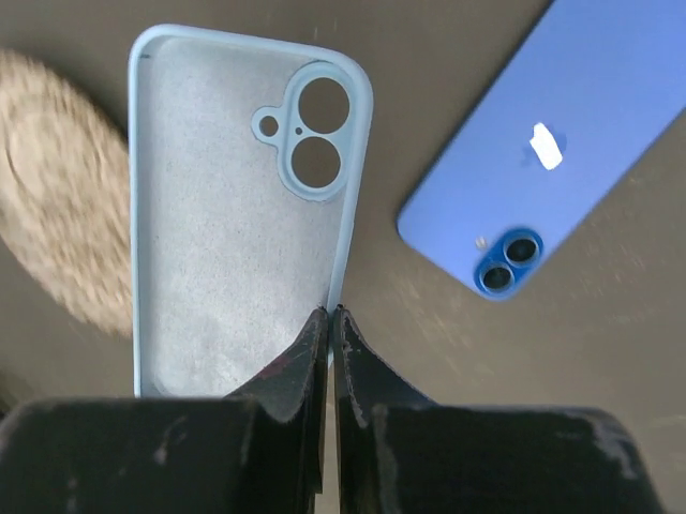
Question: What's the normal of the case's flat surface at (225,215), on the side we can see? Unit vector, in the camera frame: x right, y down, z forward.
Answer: [-0.06, 0.29, -0.96]

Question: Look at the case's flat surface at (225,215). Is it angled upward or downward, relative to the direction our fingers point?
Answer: Up.

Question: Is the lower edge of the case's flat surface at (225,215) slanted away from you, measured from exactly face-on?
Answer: Yes.

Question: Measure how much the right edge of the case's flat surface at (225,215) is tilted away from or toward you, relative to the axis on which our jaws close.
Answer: Toward by 4 deg.

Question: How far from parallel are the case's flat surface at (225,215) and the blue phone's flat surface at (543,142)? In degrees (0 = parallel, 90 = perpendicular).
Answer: 9 deg.

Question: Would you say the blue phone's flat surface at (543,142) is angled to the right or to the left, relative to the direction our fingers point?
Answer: Left.

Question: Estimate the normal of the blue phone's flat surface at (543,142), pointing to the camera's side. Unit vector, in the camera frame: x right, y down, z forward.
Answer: [-0.22, 0.29, -0.93]

